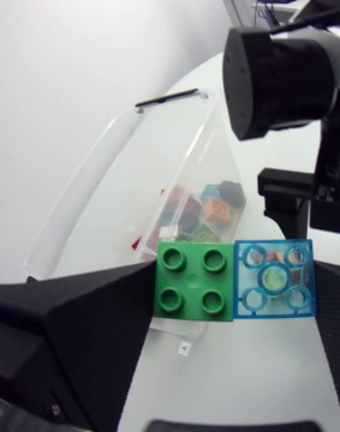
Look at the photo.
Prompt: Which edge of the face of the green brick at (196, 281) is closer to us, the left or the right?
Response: right

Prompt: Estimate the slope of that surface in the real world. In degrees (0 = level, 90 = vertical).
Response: 28°

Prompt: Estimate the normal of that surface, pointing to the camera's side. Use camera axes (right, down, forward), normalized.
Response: (-0.32, -0.18, -0.93)

